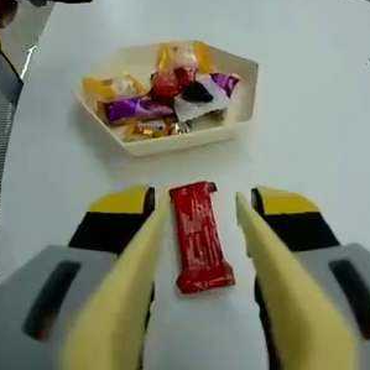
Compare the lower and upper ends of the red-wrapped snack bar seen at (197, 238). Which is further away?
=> the upper end
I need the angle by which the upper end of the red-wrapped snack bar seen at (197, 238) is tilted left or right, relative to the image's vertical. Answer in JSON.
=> {"direction": "left", "degrees": 9}
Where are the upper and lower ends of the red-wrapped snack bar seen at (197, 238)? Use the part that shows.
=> (188, 183) and (207, 292)
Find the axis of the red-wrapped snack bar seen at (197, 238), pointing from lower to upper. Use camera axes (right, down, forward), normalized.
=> (-0.10, -0.82, 0.56)
